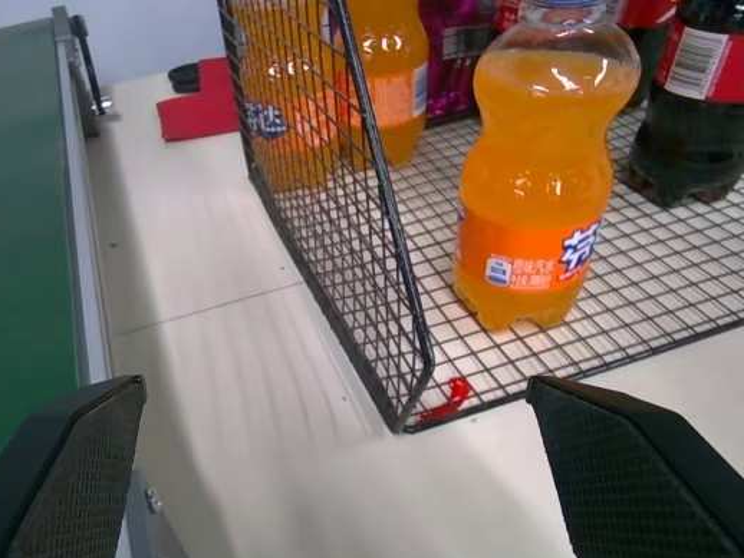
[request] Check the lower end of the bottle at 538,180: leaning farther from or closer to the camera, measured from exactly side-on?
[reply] farther
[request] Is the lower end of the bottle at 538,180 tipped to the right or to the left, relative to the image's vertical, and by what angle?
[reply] left by 10 deg
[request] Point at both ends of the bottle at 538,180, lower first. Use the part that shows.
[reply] 512,333 and 568,2
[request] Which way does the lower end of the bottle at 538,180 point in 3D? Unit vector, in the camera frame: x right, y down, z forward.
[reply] [0.01, 0.86, 0.51]
